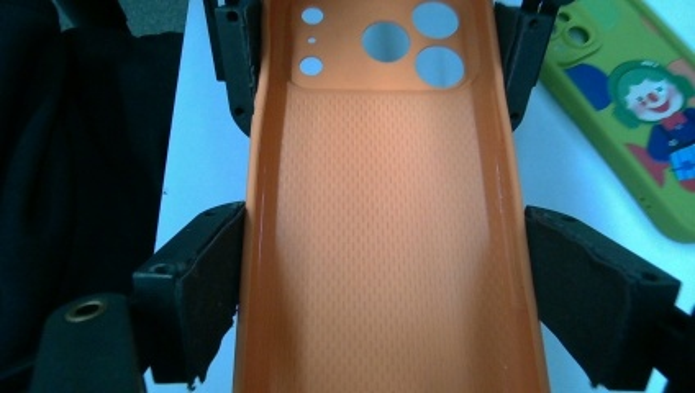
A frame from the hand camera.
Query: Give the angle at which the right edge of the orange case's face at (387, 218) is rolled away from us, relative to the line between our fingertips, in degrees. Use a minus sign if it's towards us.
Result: 1
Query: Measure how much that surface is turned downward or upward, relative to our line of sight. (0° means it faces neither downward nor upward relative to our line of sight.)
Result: Upward by 14°.
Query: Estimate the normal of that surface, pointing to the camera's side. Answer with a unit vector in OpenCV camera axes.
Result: (0.02, -0.30, -0.95)
